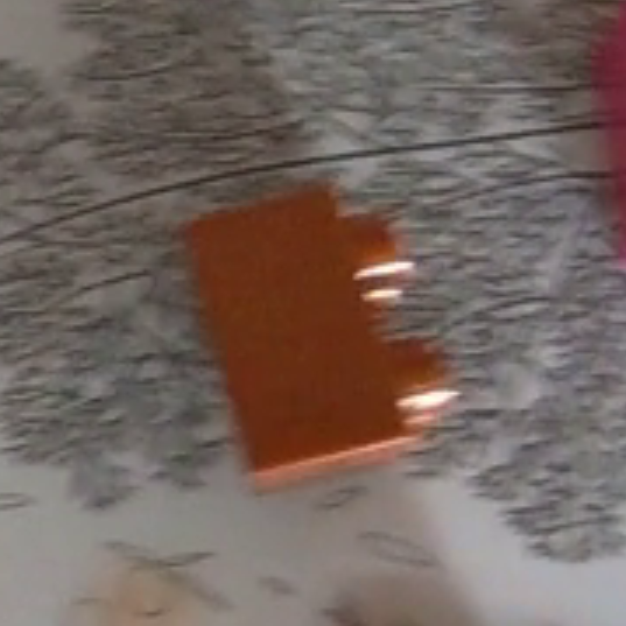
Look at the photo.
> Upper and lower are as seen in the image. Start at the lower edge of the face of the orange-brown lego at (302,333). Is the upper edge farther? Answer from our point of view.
yes
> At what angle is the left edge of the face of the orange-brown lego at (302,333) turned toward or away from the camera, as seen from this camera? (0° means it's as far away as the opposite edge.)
1 degree toward the camera
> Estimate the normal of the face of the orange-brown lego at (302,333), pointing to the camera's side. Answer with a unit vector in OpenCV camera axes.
[0.03, -0.19, -0.98]
